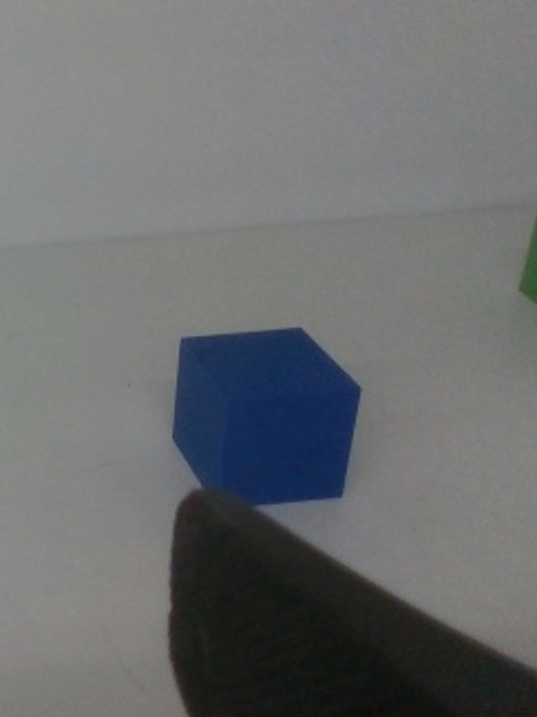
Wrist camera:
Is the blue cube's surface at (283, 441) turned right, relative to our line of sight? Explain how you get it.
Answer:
Normal (right, down, forward): (0.38, 0.50, -0.78)
Result: yes
